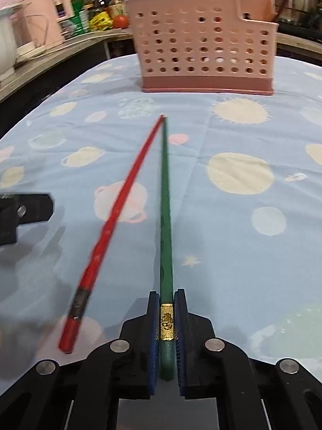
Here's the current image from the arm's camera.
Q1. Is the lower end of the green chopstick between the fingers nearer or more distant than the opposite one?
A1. Nearer.

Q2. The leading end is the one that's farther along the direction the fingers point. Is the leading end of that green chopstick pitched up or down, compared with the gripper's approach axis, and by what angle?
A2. Up by 39°.

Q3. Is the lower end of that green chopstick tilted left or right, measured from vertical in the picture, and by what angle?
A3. Right by 1°.

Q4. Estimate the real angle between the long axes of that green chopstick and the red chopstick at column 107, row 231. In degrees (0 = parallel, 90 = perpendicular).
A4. 14°.

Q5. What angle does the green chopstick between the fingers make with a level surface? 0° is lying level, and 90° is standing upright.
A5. 3°.

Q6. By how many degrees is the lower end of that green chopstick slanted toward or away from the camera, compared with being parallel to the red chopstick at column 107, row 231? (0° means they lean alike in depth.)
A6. Toward by 5°.

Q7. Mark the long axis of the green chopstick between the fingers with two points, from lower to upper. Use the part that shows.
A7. column 168, row 380 and column 164, row 117

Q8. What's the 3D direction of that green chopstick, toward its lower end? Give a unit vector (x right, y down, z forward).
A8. [0.00, 0.74, -0.68]

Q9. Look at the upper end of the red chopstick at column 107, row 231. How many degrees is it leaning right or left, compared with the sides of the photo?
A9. Right by 23°.

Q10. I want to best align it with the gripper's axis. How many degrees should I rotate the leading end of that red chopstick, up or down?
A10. Turn it down by 43°.

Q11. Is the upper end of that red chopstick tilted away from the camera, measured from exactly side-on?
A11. Yes.

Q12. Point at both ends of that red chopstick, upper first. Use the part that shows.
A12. column 162, row 115 and column 63, row 352

